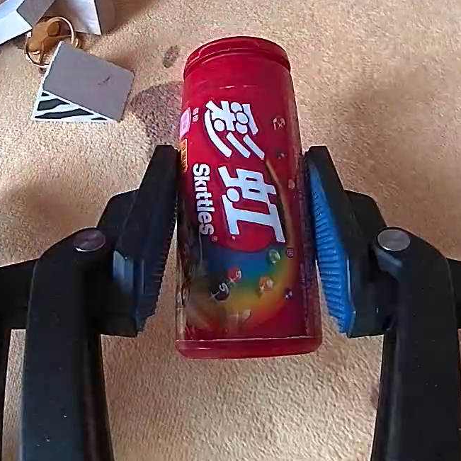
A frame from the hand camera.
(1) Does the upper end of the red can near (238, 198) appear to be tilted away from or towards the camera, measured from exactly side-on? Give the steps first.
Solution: Ends: upper (233, 37); lower (245, 357)
Axis, lower to upper (right, down, forward): x=-0.03, y=-0.97, z=0.24
Result: away
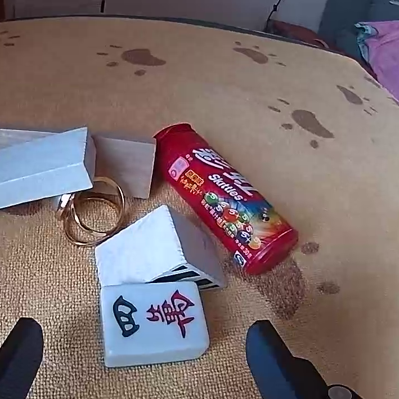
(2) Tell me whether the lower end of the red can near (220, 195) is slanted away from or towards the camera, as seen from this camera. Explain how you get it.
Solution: Ends: lower (279, 262); upper (159, 130)
Axis, upper to lower (right, down, forward): x=0.60, y=0.68, z=-0.43
Result: towards
